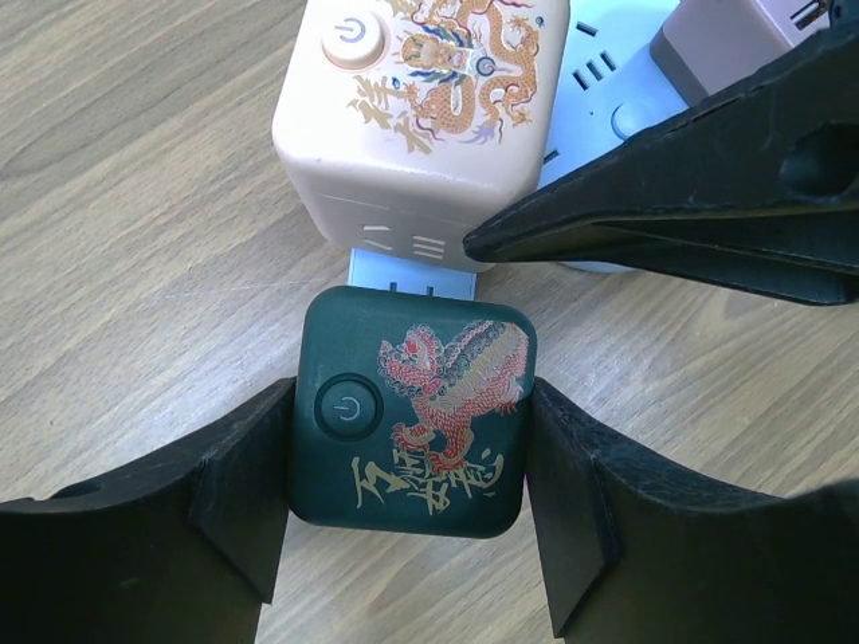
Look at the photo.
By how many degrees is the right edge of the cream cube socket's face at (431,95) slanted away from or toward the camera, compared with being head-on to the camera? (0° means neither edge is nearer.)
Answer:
Away by 5 degrees.
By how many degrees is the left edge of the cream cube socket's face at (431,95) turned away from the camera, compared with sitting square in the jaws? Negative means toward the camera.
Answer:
-5
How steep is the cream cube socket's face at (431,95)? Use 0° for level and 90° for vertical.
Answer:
2 degrees.
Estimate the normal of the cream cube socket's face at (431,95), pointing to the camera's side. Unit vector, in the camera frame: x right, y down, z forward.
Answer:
x=0.07, y=-0.06, z=-1.00
